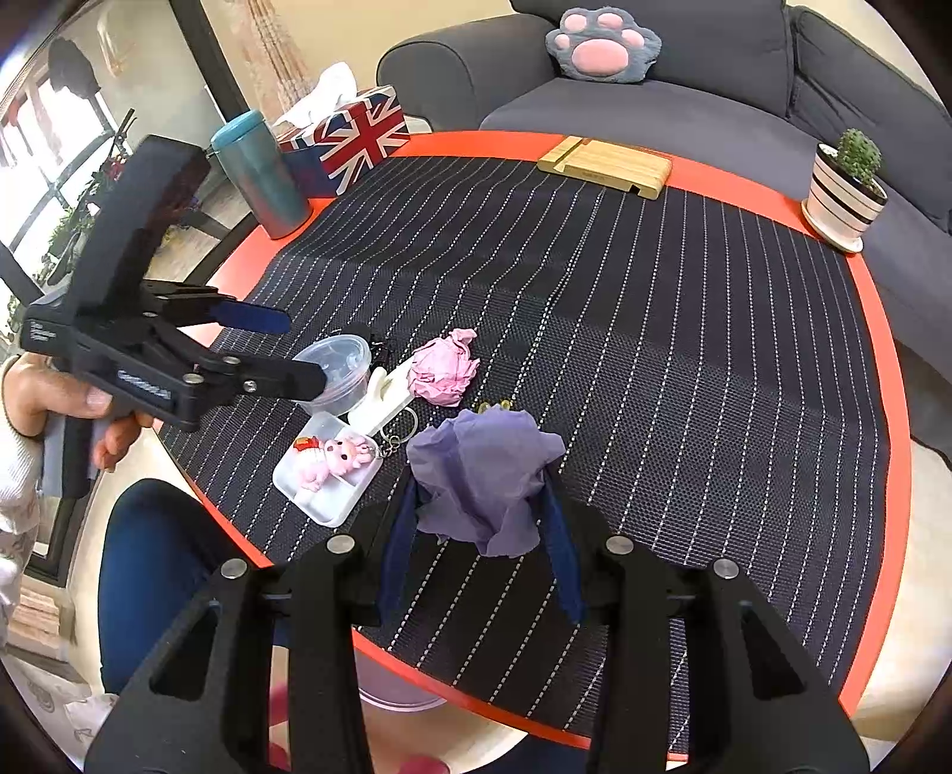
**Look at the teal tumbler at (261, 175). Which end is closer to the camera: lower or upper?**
Upper.

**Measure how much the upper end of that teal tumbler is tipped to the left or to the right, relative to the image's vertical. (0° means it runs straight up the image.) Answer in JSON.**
{"direction": "left", "degrees": 30}

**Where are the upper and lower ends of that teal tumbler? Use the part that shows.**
(231, 120) and (294, 231)

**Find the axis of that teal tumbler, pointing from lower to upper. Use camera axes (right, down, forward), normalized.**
(-0.17, -0.49, -0.86)

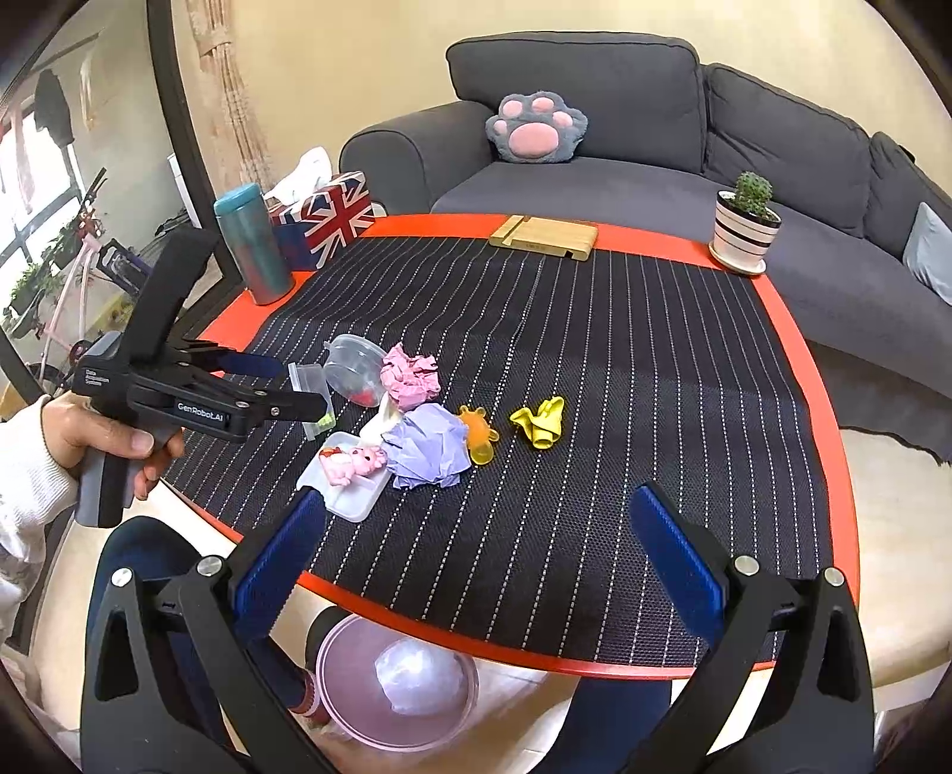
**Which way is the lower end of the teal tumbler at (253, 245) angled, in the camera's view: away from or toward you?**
Away.

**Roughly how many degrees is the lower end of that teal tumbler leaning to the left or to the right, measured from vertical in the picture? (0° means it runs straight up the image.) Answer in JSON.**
{"direction": "right", "degrees": 22}

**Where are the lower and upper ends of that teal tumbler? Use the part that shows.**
(277, 300) and (233, 189)

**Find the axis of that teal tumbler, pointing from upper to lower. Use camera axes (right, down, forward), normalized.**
(0.08, 0.67, 0.74)

